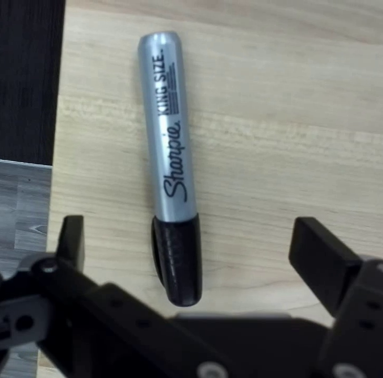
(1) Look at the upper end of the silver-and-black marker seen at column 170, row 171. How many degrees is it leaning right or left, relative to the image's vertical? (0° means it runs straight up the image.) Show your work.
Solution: Ends: upper column 159, row 32; lower column 181, row 306
Result: 5 deg left
